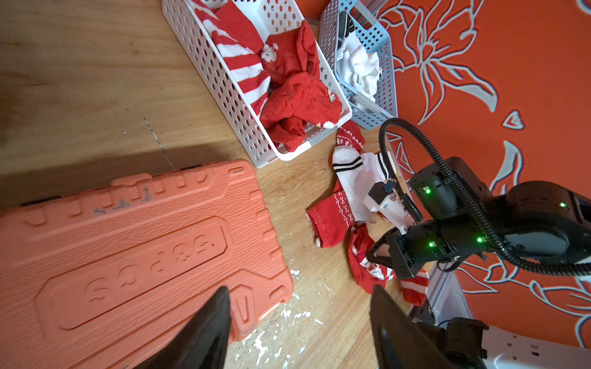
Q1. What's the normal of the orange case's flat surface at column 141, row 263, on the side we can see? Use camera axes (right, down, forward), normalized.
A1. (0.56, -0.22, -0.80)

